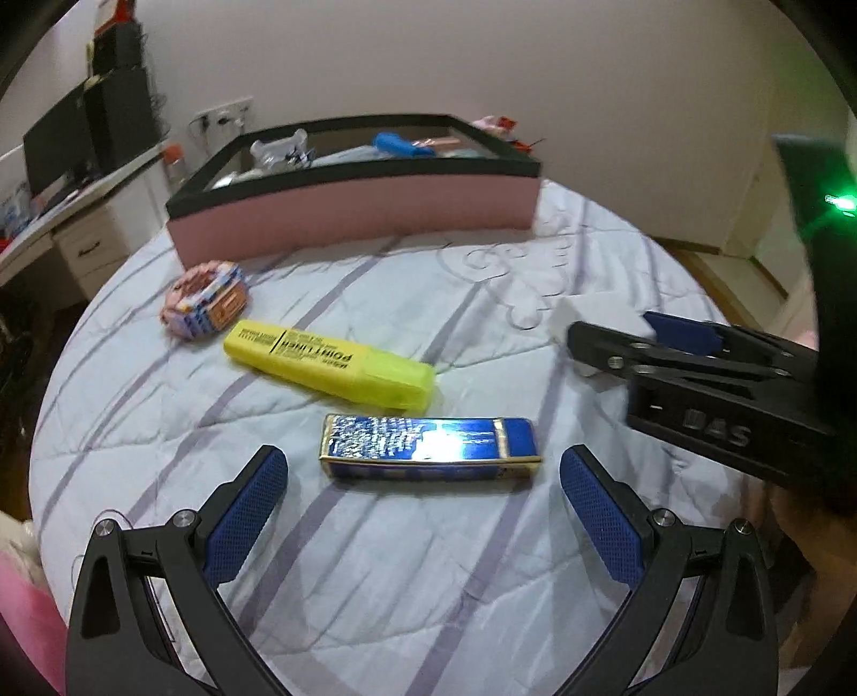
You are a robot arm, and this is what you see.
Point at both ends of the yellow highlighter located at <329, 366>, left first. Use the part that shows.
<225, 335> and <434, 395>
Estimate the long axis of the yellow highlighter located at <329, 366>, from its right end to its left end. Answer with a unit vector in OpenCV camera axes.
[-0.96, -0.24, 0.14]
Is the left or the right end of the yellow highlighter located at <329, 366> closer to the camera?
right
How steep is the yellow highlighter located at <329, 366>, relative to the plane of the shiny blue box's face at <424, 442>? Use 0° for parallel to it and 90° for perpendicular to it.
1°
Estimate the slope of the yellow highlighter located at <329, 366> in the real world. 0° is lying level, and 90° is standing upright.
0°
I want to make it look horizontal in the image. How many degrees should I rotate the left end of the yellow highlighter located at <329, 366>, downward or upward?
turn it 16° down
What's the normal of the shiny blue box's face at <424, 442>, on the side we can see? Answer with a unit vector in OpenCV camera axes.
[0.08, -0.68, -0.73]
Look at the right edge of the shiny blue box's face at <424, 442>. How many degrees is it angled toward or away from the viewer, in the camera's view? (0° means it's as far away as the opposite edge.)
4° away
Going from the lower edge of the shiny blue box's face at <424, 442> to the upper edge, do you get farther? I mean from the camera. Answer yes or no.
yes
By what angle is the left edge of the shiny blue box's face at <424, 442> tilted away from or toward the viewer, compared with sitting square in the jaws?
3° toward
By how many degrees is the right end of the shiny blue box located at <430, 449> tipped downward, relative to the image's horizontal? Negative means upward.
0
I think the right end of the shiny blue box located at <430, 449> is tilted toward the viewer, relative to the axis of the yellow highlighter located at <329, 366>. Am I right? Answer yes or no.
no
